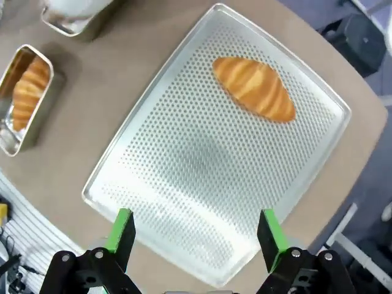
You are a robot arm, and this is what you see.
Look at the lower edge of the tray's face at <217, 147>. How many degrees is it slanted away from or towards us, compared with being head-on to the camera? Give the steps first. Normal (right, down, forward): x=-0.01, y=0.08, z=-1.00
Result: away by 5°
